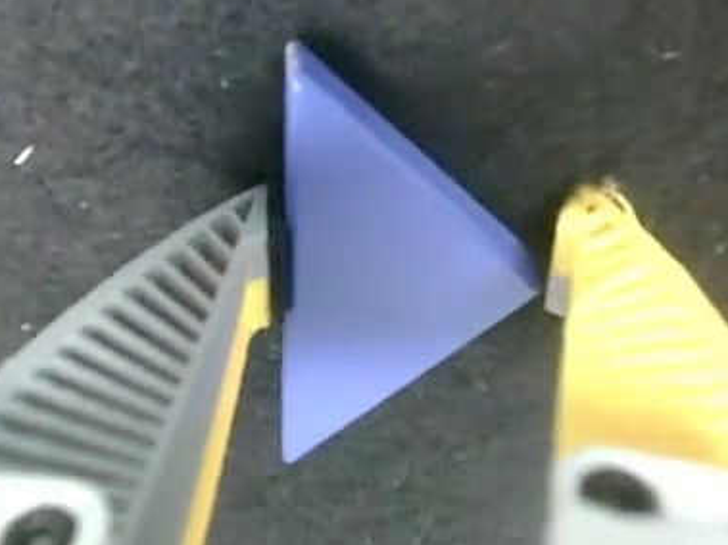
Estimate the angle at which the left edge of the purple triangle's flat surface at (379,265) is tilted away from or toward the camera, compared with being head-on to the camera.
0°
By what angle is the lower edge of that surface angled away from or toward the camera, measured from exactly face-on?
Away from the camera by 45°
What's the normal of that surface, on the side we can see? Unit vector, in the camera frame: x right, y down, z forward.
(-0.01, 0.71, -0.71)
